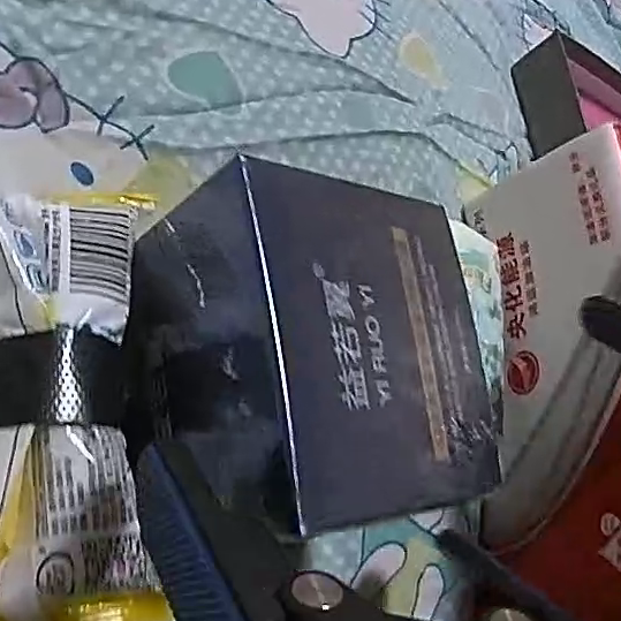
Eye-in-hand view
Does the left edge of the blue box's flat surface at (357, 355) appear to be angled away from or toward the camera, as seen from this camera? toward
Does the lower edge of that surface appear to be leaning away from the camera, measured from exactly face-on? no
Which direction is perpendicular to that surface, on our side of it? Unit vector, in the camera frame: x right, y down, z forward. [0.68, -0.32, -0.66]
